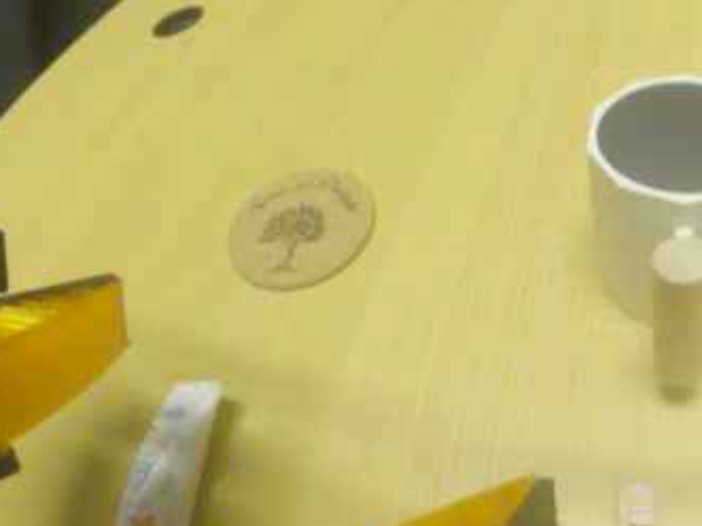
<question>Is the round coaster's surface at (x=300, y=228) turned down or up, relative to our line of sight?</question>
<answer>up</answer>
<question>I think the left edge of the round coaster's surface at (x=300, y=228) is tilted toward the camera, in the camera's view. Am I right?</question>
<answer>no</answer>
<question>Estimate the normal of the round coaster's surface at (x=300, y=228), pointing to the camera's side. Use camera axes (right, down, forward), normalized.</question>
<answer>x=-0.28, y=-0.59, z=-0.76</answer>
